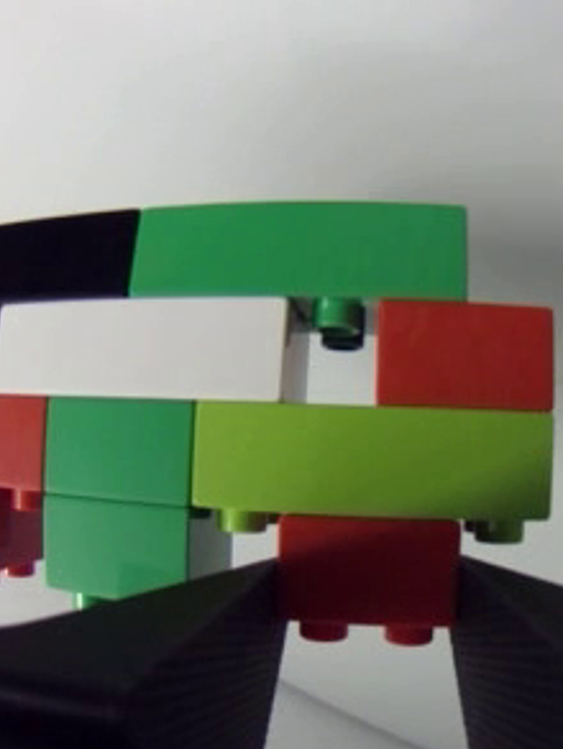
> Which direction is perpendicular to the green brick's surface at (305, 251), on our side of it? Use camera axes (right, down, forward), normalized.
(-0.17, -0.14, -0.98)
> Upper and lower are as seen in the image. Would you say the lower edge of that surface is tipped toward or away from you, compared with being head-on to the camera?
toward
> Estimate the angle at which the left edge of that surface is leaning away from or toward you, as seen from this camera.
8° away
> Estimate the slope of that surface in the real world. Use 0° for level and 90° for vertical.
52°
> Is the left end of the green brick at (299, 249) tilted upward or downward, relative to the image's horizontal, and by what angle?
1° up
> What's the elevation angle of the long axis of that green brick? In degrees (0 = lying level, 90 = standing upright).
16°
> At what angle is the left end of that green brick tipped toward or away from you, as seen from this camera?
10° away
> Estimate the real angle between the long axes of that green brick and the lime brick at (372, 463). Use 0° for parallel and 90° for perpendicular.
1°
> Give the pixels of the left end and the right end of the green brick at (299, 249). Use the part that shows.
(131, 250) and (468, 258)
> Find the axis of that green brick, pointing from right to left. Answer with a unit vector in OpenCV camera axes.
(-0.98, -0.05, 0.18)
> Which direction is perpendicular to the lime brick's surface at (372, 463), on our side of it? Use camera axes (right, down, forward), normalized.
(-0.16, -0.19, -0.97)
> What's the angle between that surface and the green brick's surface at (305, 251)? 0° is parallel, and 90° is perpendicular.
3°
